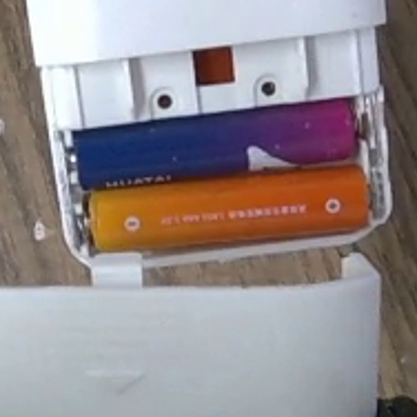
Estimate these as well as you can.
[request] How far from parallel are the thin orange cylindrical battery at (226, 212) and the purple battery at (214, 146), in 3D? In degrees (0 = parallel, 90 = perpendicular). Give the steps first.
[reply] Ends: left (89, 227); right (368, 196)
Axis, right to left (right, down, forward): (-0.99, 0.11, 0.00)
Other ends: right (356, 125); left (75, 165)
Other axis, left to right: (0.99, -0.14, 0.04)
Result: 3°
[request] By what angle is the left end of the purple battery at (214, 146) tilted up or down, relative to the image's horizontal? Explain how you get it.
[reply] Ends: left (75, 165); right (356, 125)
Result: 8° down
